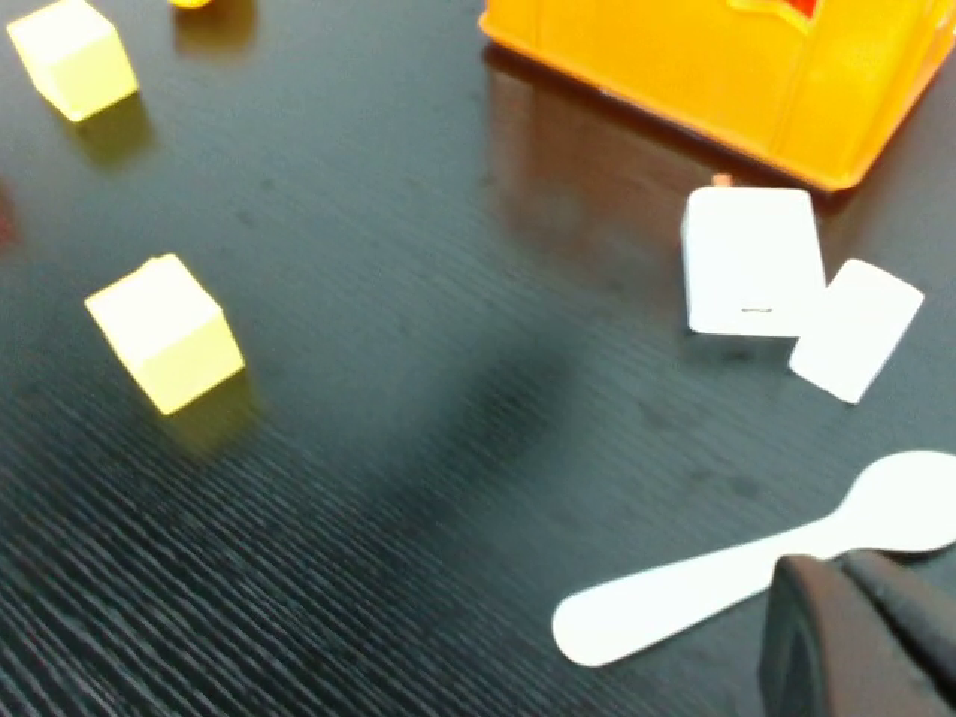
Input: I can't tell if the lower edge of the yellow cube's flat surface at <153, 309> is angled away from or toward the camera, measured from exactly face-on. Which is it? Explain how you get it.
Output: Normal (right, down, forward): (0.00, -0.54, -0.84)
Result: toward
